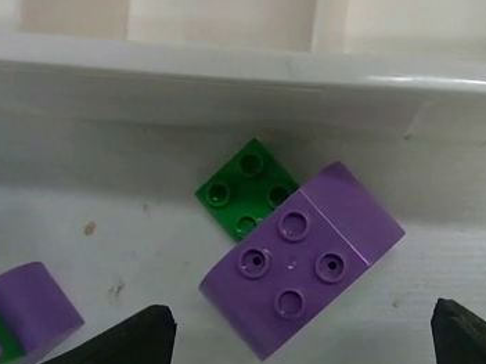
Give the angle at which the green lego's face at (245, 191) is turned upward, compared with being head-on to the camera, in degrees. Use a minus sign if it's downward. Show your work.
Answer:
Normal (right, down, forward): [-0.22, -0.06, -0.97]
Result: 3
